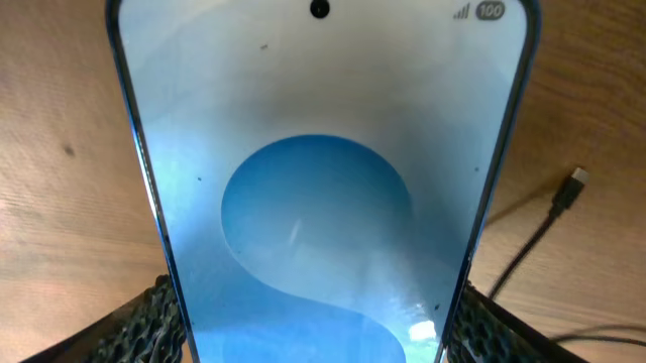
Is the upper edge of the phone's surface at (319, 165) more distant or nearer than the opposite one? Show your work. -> Normal (right, down, forward): x=-0.03, y=0.46, z=-0.89
Result: Nearer
